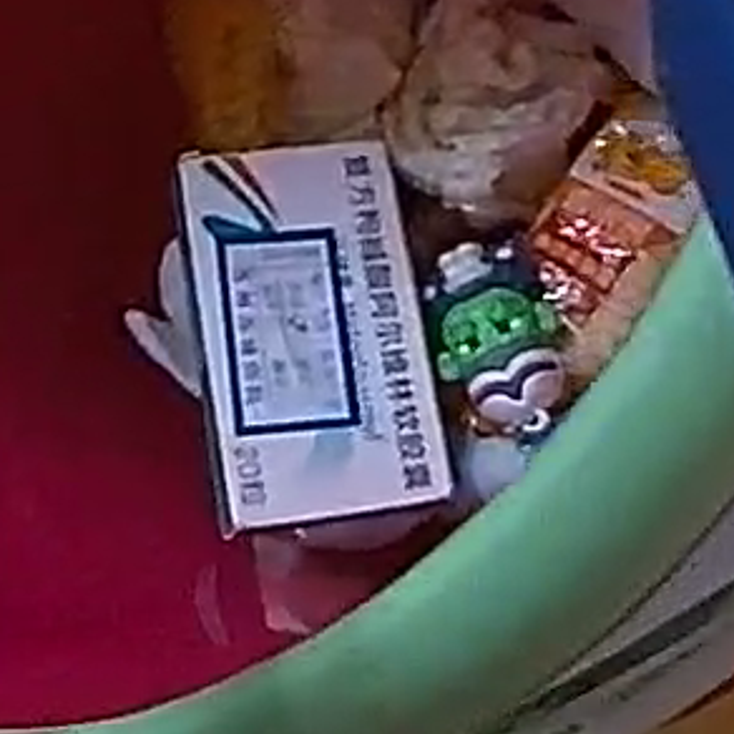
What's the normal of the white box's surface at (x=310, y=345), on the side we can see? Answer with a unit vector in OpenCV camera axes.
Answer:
(0.12, -0.11, -0.99)
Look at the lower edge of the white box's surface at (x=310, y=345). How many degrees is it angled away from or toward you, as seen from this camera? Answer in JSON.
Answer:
{"direction": "toward", "degrees": 7}
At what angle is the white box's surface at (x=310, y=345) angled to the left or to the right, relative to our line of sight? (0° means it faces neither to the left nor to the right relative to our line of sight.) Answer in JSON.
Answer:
{"direction": "right", "degrees": 5}
